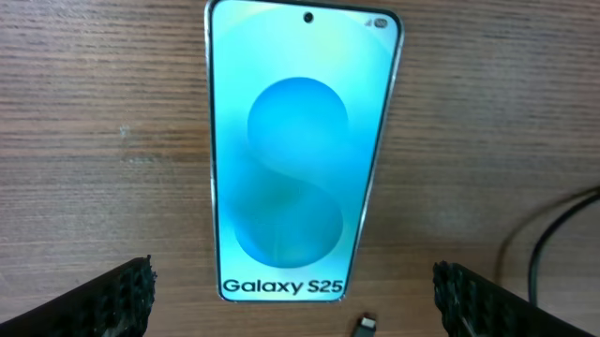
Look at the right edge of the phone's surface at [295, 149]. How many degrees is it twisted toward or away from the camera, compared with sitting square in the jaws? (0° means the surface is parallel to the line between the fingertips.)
5 degrees away.

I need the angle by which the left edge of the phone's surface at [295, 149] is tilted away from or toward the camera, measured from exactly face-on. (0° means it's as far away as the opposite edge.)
4 degrees toward.

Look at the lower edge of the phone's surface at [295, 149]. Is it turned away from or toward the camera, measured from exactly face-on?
Away.

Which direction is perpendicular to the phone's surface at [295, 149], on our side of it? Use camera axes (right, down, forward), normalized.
x=0.08, y=0.43, z=-0.90

